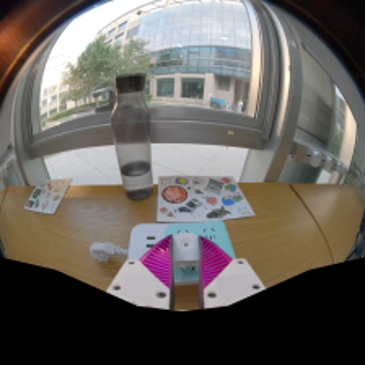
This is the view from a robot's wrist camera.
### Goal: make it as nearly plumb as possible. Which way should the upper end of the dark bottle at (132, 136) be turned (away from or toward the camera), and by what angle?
Turn it 4° toward the camera.

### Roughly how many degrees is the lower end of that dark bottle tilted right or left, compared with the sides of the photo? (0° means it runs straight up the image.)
4° right.

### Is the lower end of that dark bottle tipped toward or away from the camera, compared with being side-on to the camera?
Away from the camera.

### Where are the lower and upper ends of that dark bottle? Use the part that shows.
(140, 199) and (131, 74)

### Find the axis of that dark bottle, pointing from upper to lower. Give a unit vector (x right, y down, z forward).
[-0.04, 0.84, 0.54]

